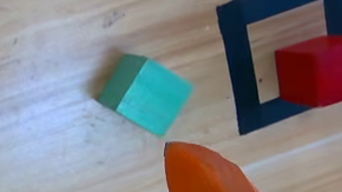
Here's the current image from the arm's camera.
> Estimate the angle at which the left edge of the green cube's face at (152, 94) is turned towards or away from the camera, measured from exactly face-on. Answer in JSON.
{"direction": "towards", "degrees": 23}
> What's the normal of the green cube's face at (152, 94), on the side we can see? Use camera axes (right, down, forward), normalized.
x=0.43, y=0.16, z=-0.89
